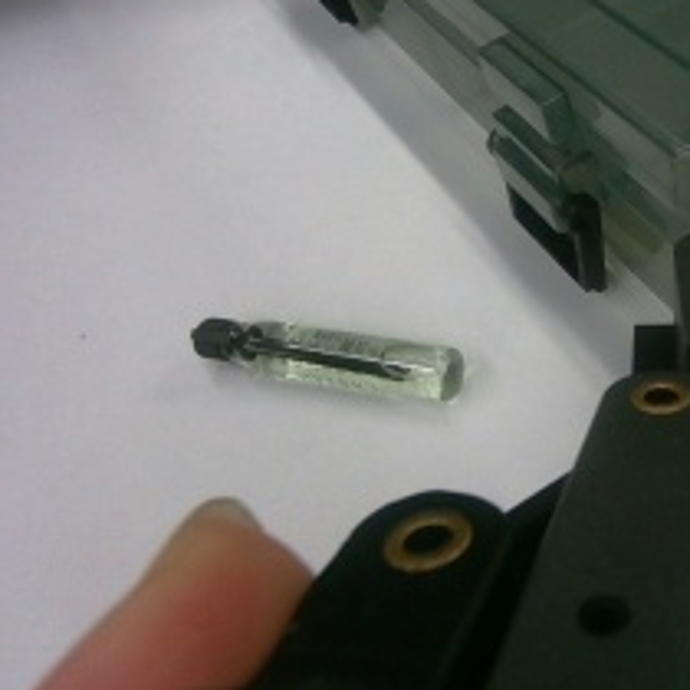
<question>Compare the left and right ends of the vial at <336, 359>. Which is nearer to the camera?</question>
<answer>right</answer>
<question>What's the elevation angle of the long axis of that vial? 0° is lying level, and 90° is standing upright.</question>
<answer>1°</answer>
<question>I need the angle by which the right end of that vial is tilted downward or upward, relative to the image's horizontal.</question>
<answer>down by 8°</answer>
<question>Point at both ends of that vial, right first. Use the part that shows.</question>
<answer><463, 377> and <190, 338></answer>
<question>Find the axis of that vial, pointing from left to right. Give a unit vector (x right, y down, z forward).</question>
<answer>x=0.83, y=0.14, z=-0.53</answer>
